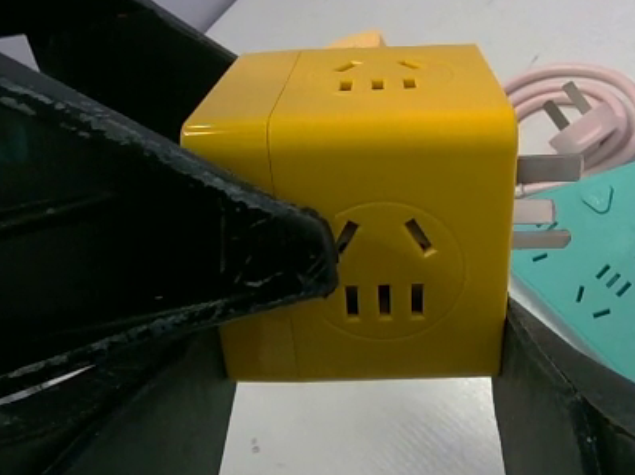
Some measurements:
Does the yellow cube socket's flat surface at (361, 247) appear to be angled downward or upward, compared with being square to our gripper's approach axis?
Up.
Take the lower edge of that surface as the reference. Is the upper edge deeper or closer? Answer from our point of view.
Closer.
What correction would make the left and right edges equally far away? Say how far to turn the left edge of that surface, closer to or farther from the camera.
0 deg.
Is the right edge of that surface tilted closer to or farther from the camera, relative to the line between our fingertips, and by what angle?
Farther by 3 deg.
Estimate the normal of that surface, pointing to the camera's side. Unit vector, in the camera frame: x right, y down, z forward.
x=-0.06, y=0.47, z=-0.88
